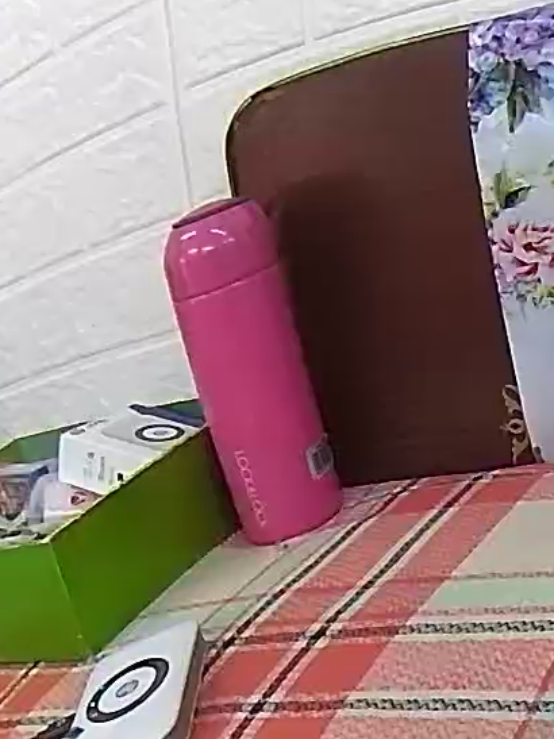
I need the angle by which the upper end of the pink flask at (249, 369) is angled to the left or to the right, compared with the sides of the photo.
left by 15°
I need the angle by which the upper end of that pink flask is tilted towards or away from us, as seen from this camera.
towards by 12°
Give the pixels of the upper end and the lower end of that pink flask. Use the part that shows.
(211, 202) and (298, 536)
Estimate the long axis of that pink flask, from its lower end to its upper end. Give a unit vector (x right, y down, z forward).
x=-0.29, y=-0.93, z=-0.21
